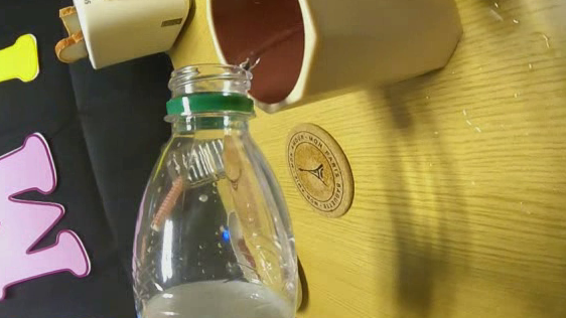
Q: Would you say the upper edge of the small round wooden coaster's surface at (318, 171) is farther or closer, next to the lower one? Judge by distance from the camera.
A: closer
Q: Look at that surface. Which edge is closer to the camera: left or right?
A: right
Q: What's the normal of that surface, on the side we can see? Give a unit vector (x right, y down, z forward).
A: (-0.82, 0.21, -0.54)
